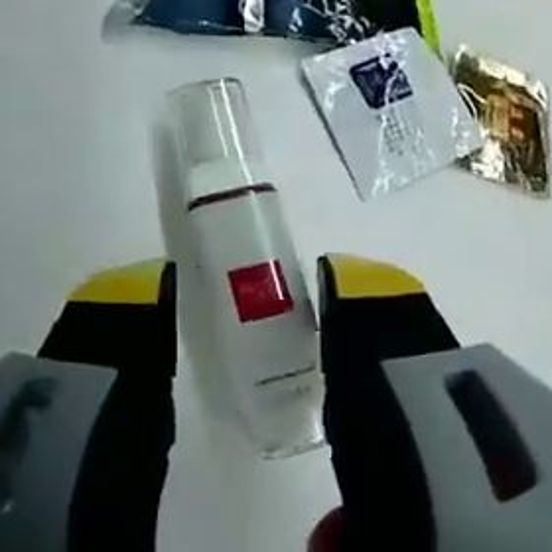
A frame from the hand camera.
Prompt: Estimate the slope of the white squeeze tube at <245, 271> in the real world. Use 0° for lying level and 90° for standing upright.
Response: 0°

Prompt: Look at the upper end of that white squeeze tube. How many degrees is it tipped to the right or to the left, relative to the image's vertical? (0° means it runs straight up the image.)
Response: left by 14°

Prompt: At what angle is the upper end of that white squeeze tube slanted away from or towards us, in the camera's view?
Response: away by 6°

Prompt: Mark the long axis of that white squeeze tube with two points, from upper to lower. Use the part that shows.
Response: <203, 82> and <294, 453>

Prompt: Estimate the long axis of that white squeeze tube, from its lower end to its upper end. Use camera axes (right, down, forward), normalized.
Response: x=-0.25, y=-0.97, z=0.05

